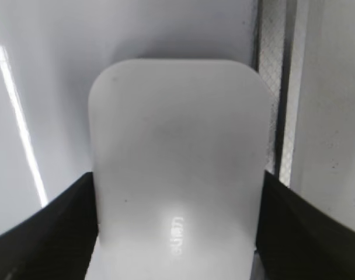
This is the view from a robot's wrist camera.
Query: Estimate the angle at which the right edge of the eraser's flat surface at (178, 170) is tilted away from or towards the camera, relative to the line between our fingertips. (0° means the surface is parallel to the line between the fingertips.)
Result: 2 degrees towards
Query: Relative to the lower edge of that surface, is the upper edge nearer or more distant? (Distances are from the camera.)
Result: Nearer
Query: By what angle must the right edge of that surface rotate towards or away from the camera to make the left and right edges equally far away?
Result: 0 degrees
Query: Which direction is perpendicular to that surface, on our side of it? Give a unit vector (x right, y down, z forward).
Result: (0.00, 0.29, -0.96)
